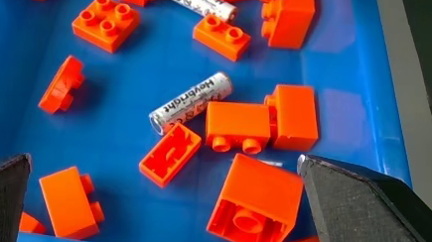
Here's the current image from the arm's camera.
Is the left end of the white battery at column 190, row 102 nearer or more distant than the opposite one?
Nearer

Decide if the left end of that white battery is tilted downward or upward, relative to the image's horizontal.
Downward

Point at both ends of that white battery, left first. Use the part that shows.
column 152, row 126 and column 229, row 78

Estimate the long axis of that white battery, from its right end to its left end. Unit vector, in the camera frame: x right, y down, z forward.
[-0.78, 0.51, -0.35]

